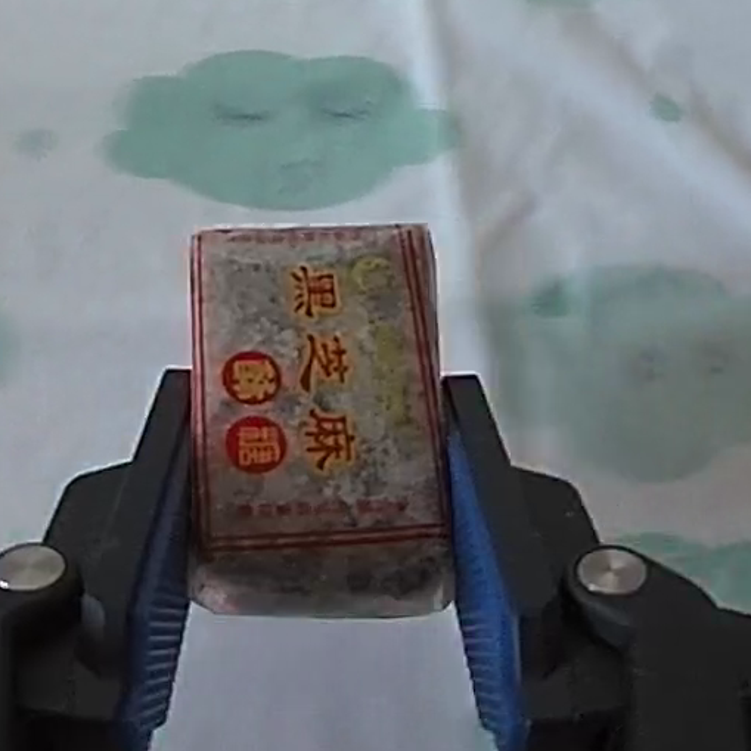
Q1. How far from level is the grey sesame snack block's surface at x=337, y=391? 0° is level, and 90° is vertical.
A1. 1 deg

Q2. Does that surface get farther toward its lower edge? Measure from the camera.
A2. no

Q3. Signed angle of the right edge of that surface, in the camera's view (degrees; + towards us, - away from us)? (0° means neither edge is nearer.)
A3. -2

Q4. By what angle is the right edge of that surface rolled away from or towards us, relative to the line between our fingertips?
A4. 0 deg

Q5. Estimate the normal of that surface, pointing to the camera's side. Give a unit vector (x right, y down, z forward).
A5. x=0.07, y=-0.41, z=-0.91

